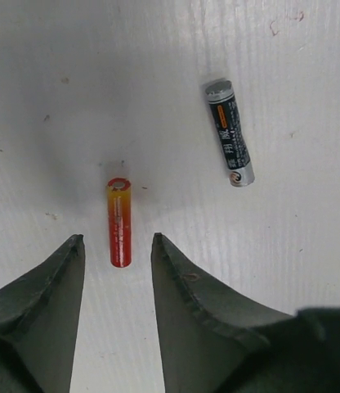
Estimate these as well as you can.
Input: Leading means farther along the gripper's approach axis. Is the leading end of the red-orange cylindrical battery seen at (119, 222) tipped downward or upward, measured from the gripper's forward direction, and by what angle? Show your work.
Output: Ends: upper (119, 178); lower (120, 267)
Axis, lower to upper (right, down, forward): [0.06, -0.87, -0.49]
Fingers: [-0.09, -0.77, 0.64]
Result: upward by 70°
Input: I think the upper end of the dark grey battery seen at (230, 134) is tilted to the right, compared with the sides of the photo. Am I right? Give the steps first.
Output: Ends: upper (215, 81); lower (244, 186)
Result: no
